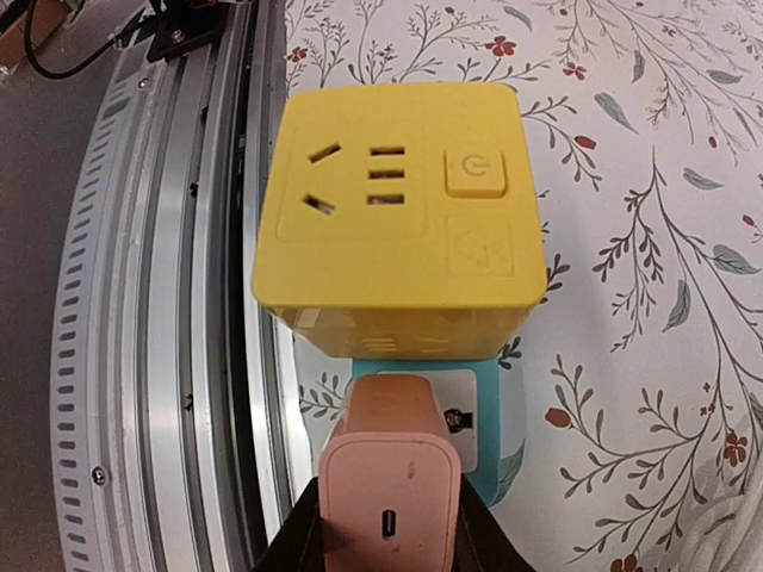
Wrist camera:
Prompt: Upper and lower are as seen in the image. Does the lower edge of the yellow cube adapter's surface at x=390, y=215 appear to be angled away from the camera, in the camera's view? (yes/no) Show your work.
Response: Normal (right, down, forward): [-0.11, -0.31, -0.94]
Result: no

